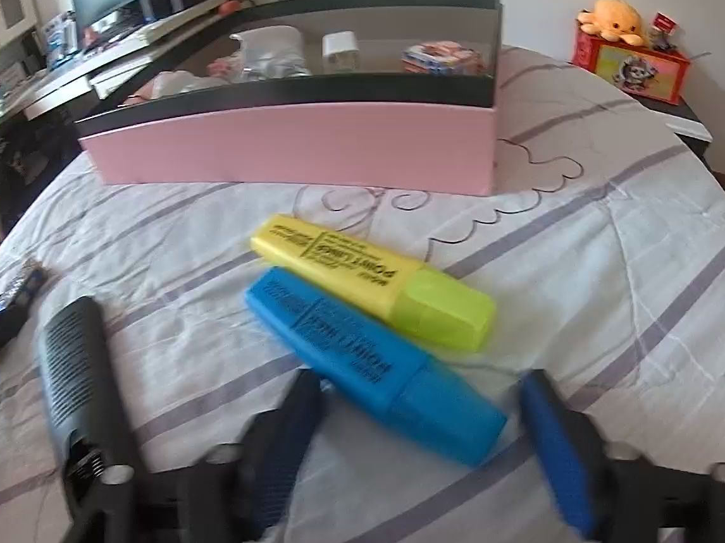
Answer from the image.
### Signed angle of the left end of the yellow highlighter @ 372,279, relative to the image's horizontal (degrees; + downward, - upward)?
-25

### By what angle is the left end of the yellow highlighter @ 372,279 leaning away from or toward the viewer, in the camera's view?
Away by 32°.

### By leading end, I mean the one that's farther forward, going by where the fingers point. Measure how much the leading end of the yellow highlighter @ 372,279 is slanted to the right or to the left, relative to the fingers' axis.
Left by 61°.

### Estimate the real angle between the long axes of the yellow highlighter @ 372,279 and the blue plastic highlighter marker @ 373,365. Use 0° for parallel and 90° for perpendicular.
7°.

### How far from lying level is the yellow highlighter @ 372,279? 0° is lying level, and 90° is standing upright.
1°.

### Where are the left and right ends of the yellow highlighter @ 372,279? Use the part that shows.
257,223 and 488,333

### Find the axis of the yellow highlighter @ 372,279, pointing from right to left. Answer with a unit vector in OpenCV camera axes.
x=-0.78, y=-0.37, z=0.51

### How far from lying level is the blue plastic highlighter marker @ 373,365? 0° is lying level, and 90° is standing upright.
3°.

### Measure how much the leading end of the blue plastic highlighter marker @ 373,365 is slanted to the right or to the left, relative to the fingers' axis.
Left by 54°.

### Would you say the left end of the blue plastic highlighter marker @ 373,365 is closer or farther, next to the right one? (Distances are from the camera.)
Farther.

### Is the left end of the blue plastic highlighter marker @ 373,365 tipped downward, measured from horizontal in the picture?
No.

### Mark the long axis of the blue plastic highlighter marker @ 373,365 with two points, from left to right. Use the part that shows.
259,274 and 492,448

